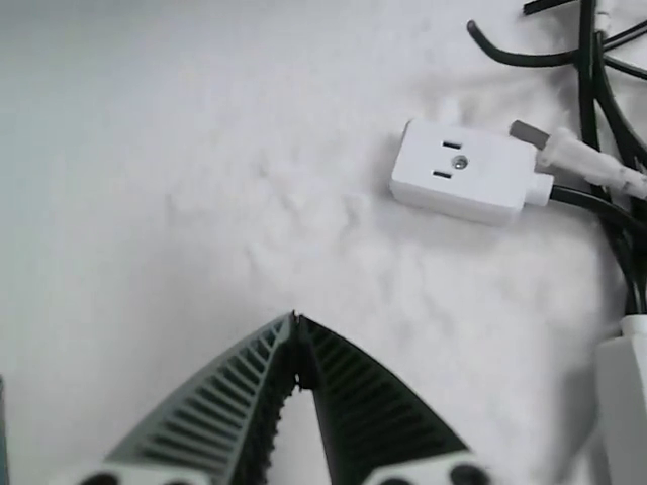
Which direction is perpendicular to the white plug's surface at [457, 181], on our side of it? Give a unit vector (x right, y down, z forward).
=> [-0.27, -0.30, -0.92]
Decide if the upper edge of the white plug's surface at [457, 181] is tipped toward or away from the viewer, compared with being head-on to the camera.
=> away
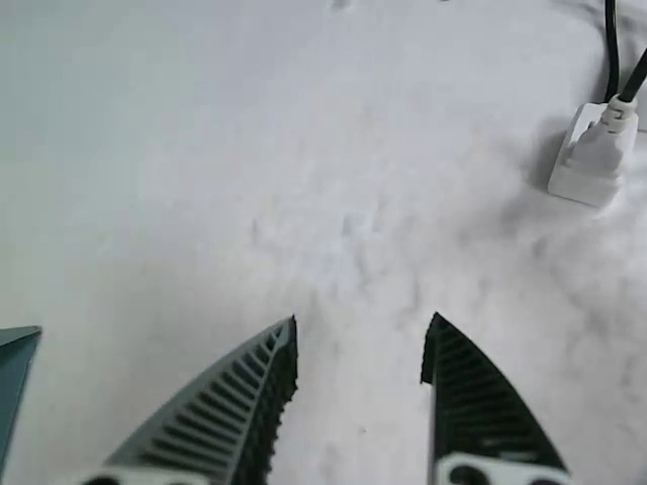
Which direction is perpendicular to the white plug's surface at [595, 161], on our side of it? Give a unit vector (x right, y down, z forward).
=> [-0.46, 0.74, -0.50]
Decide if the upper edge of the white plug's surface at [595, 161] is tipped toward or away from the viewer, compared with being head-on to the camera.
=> toward
